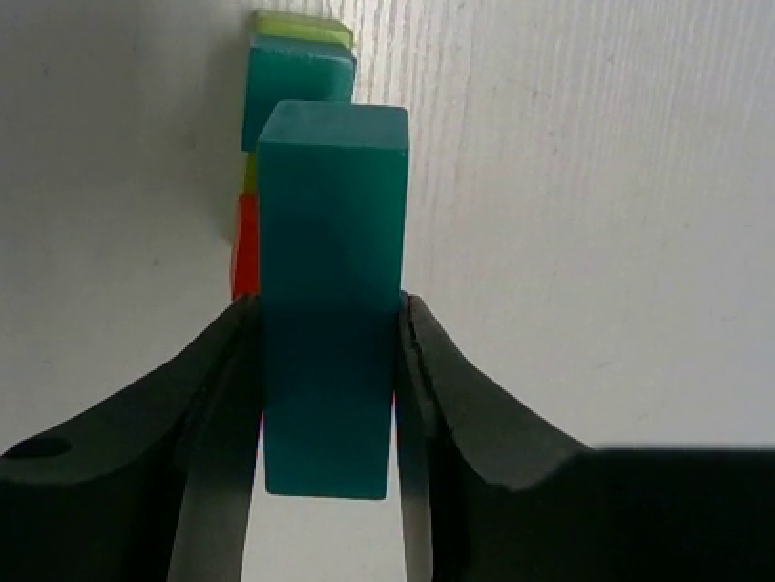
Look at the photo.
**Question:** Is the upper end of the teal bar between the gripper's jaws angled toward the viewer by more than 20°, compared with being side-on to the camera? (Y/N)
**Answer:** Y

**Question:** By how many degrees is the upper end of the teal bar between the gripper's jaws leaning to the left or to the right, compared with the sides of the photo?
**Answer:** 3° right

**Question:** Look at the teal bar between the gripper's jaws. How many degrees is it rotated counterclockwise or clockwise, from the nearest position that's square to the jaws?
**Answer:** 3° CW

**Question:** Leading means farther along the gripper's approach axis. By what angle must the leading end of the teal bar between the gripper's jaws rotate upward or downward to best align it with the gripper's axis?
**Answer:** Turn it 61° down

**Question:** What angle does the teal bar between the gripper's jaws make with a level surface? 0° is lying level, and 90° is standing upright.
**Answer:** 0°

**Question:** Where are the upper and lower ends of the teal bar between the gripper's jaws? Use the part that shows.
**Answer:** (x=338, y=103) and (x=319, y=496)

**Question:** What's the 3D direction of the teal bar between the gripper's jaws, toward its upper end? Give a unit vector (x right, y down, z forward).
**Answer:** [0.07, -0.89, -0.45]

